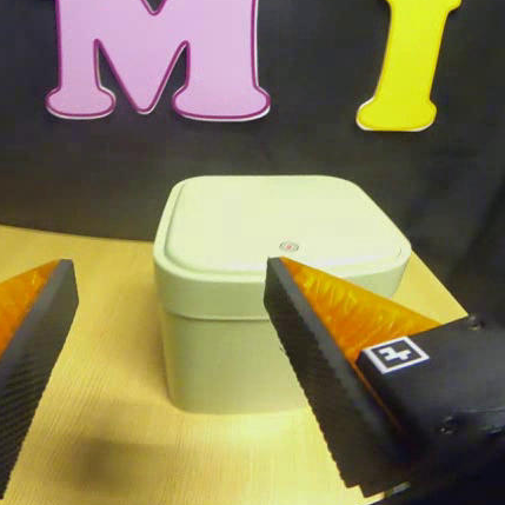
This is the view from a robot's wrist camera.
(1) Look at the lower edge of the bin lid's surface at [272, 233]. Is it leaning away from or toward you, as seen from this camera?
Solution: Toward.
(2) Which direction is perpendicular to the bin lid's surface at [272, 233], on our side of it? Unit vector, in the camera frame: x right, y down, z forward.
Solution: [0.06, -0.81, -0.58]
